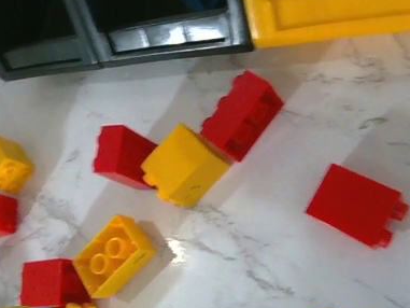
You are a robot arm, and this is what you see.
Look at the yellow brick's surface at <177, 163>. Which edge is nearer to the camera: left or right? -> right
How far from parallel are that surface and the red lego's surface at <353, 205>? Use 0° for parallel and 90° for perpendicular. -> 1°
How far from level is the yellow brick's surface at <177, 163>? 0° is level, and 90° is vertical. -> 0°
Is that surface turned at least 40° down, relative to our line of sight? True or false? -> false
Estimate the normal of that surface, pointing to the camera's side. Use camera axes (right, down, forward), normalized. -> x=-0.43, y=-0.28, z=-0.86
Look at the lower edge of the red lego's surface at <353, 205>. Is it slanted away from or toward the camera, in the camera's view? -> toward
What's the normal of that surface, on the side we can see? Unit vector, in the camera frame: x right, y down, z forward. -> x=-0.43, y=-0.29, z=-0.85
